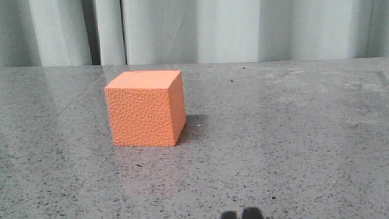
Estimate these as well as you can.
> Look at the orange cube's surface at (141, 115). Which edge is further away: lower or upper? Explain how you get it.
Normal (right, down, forward): (-0.16, 0.37, -0.92)
Result: lower
